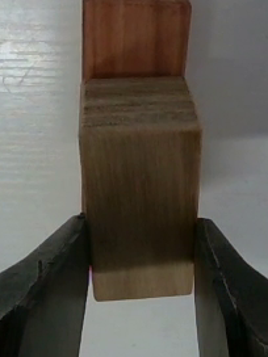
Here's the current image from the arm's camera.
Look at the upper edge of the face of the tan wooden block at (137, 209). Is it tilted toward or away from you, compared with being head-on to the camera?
Toward me

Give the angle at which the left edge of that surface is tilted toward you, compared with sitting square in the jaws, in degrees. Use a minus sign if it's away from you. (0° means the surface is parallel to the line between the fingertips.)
5

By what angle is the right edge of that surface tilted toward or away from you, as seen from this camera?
Away from me by 2°

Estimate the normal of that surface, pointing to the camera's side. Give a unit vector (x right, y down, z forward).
(0.03, 0.53, -0.85)

